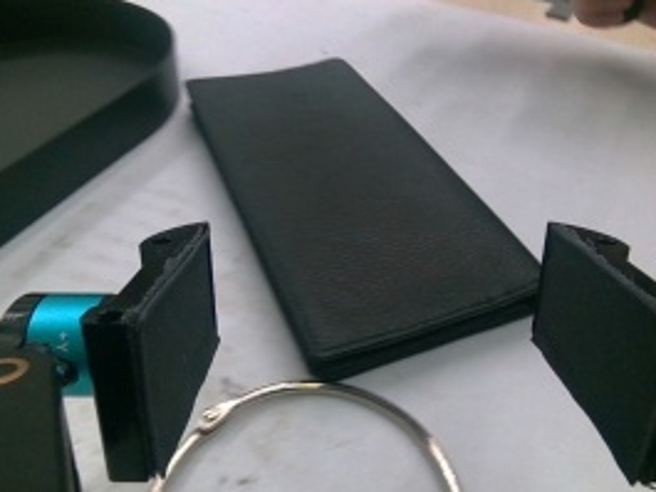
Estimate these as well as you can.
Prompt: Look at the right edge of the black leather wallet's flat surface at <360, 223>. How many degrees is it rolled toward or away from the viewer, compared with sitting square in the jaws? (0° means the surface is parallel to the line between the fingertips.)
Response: Away by 2°.

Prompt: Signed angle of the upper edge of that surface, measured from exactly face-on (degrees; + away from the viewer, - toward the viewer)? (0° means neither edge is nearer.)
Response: 47

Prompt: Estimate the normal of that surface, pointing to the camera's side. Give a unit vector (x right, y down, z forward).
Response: [0.03, -0.70, -0.71]

